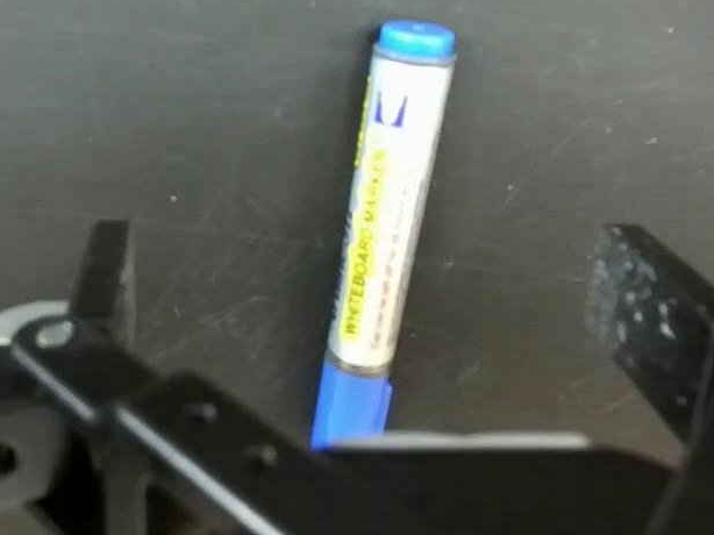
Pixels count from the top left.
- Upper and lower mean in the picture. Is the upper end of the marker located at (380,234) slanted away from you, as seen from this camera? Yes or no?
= no
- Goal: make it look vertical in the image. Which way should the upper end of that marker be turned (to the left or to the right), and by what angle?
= turn it 10° left
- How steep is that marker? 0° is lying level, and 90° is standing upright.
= 2°
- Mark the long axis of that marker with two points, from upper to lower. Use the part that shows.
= (417,21) and (343,454)
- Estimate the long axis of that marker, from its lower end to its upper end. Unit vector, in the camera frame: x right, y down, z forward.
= x=0.15, y=-0.87, z=-0.48
